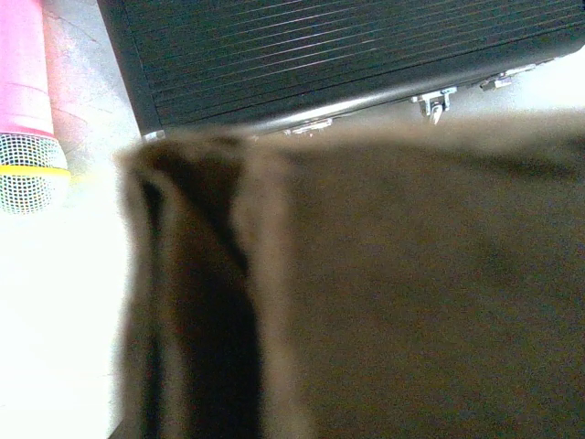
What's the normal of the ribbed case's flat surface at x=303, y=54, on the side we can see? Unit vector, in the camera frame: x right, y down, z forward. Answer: [0.17, 0.14, -0.98]
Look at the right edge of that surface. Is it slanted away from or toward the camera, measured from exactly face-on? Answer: away from the camera
